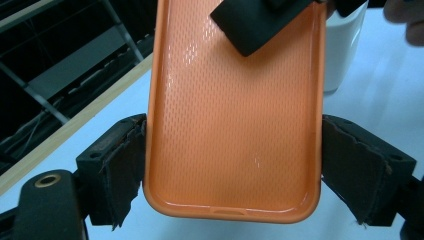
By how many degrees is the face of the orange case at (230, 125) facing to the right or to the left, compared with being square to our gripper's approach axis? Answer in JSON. {"direction": "left", "degrees": 1}
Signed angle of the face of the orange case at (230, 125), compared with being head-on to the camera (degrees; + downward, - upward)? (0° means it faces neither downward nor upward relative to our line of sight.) -4
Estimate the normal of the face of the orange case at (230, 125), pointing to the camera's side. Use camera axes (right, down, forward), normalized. [-0.01, -0.09, -1.00]
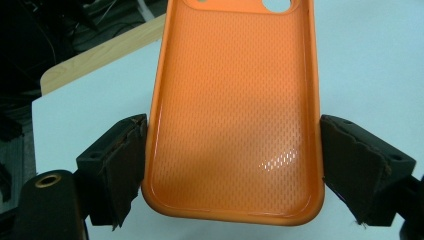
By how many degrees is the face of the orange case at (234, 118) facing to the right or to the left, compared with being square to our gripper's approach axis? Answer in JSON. {"direction": "left", "degrees": 2}
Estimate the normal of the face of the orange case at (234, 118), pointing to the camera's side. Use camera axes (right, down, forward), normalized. [-0.03, -0.24, -0.97]
